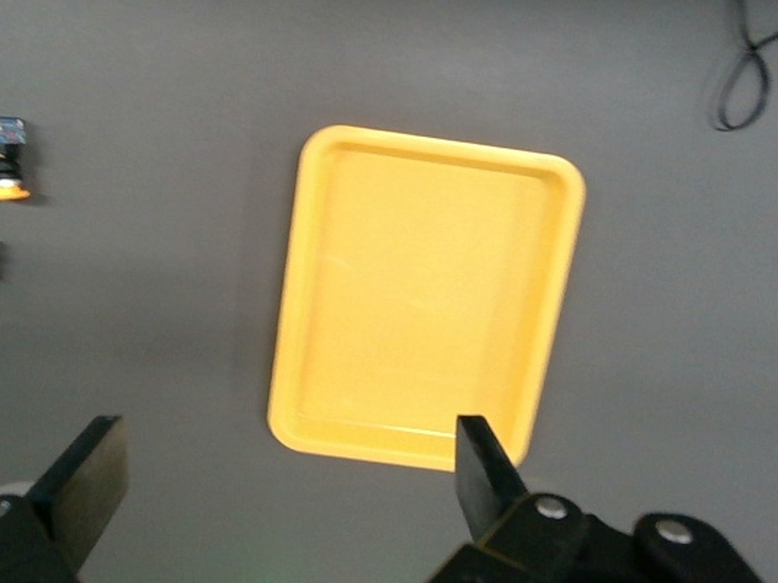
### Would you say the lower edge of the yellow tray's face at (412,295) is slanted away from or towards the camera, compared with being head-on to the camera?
away

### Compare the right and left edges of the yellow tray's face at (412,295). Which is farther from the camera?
the right edge

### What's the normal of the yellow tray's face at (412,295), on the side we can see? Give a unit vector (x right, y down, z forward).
x=0.10, y=0.29, z=-0.95

